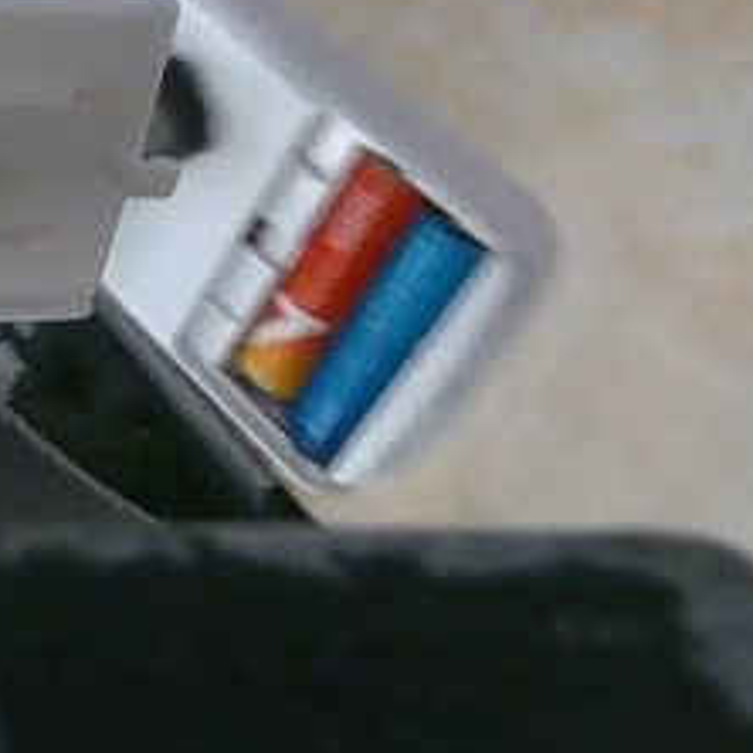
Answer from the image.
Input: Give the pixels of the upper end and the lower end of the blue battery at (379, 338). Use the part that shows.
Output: (460, 226) and (299, 450)
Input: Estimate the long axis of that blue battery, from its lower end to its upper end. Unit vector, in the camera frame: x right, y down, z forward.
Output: [0.49, -0.67, -0.56]
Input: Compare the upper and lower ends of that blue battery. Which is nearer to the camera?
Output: Upper.
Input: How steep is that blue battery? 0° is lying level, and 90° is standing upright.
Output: 2°.
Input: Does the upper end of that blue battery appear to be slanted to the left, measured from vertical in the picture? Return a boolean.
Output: False
